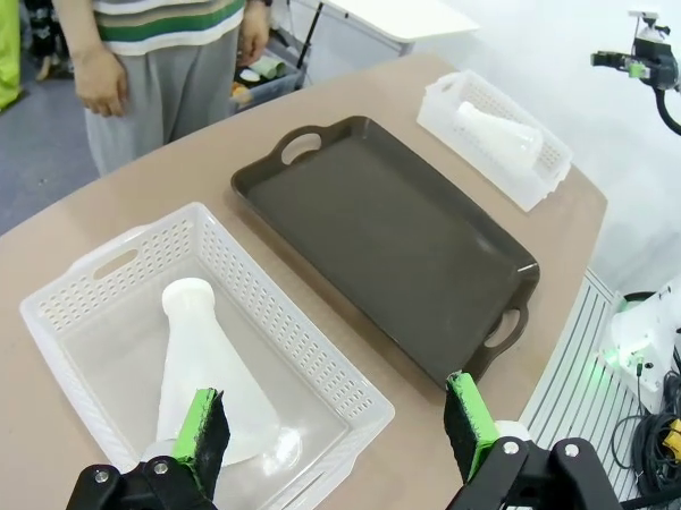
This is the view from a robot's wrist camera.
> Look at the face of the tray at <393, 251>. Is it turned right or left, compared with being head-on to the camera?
right
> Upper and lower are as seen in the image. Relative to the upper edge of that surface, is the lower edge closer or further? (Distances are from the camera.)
closer
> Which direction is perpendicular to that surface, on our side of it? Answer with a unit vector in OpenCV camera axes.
[0.28, -0.54, -0.79]
